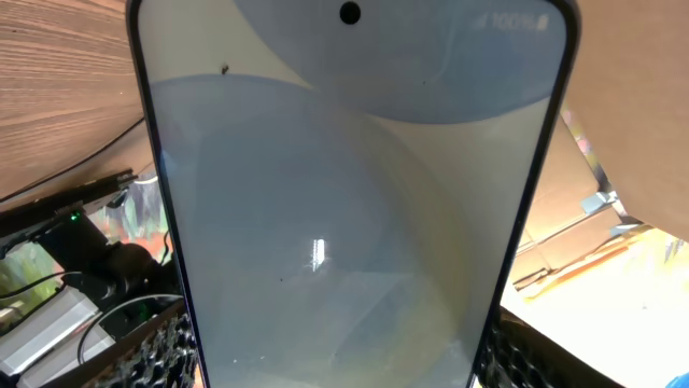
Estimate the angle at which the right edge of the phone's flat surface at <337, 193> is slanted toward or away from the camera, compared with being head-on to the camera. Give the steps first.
Normal (right, down, forward): x=-0.04, y=0.40, z=-0.92
Result: Toward the camera by 3 deg.
